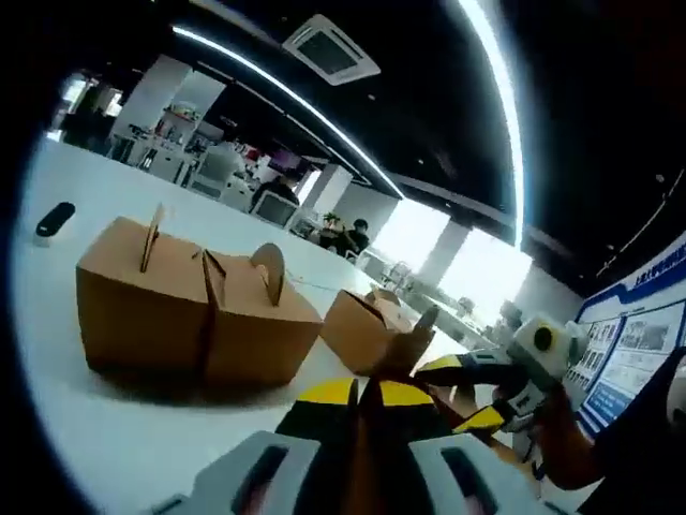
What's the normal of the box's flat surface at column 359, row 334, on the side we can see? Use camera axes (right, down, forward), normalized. x=-0.58, y=-0.29, z=-0.76
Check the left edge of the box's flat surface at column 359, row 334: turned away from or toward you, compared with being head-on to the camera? away
